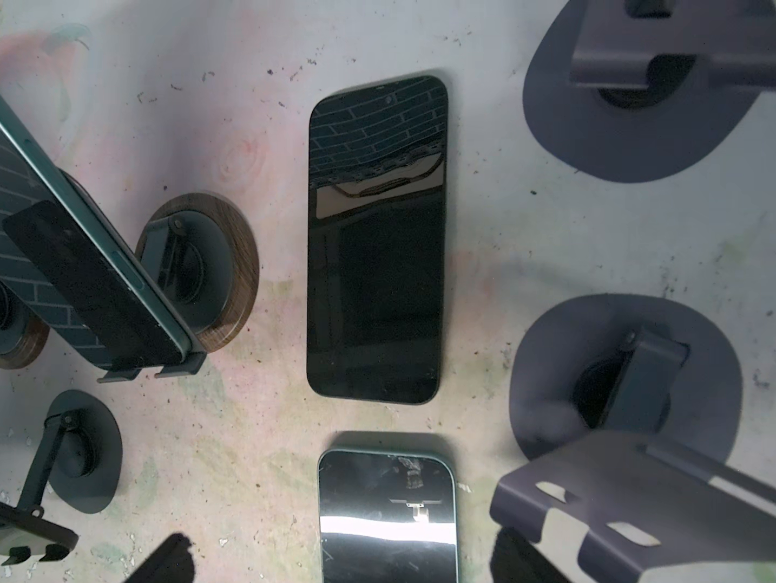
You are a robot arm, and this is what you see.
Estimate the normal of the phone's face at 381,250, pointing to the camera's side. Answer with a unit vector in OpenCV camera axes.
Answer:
[-0.22, -0.08, -0.97]
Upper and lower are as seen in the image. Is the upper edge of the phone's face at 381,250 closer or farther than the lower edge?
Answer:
farther
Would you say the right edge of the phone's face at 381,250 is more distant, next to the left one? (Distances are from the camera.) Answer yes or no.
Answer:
no
